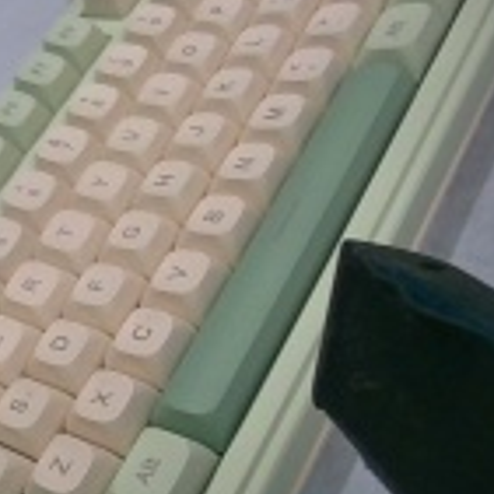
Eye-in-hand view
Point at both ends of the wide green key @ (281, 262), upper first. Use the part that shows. (391, 62) and (183, 439)
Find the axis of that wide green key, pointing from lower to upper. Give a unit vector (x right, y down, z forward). x=0.40, y=-0.74, z=0.54
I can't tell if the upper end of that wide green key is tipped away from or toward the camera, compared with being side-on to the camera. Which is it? Away
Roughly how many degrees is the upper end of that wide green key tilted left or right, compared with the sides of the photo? Right by 29 degrees
